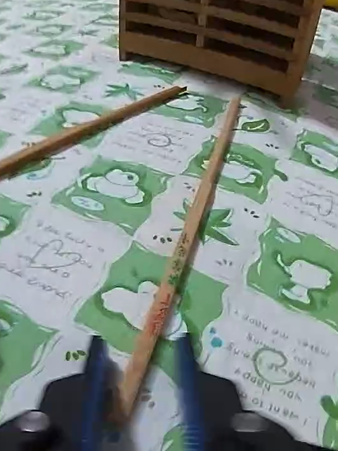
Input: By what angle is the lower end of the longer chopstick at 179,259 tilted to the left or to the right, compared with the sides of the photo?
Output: 21° to the left
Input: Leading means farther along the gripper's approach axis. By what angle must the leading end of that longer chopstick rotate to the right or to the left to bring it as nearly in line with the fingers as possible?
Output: turn it 23° to the left
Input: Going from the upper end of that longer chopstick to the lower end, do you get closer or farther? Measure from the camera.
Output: closer
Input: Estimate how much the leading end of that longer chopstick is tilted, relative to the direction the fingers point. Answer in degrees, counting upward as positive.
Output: 33
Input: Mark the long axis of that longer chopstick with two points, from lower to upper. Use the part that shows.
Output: 115,419 and 239,97
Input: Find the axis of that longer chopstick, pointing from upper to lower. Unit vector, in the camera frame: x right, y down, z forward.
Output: (-0.29, 0.66, -0.69)
